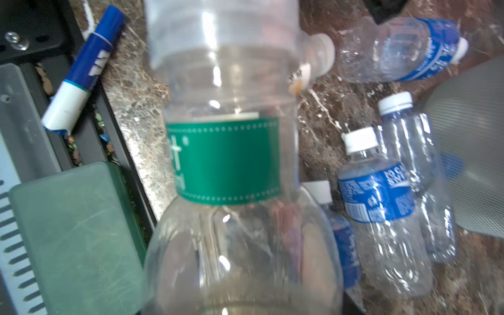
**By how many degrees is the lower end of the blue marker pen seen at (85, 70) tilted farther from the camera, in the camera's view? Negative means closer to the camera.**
-13

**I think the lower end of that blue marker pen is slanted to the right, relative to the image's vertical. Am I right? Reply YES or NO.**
NO

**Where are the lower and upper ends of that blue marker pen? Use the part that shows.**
(54, 132) and (116, 7)

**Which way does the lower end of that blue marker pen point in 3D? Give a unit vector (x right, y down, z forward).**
x=-0.32, y=0.93, z=-0.18

